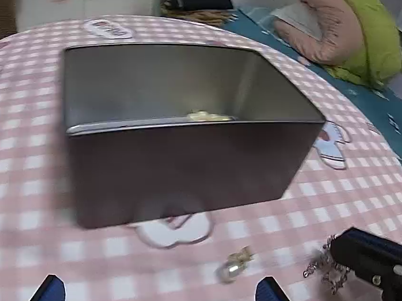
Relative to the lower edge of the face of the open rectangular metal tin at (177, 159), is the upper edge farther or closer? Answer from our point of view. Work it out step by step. Normal (right, down, forward): x=0.34, y=0.67, z=-0.66
Result: Closer
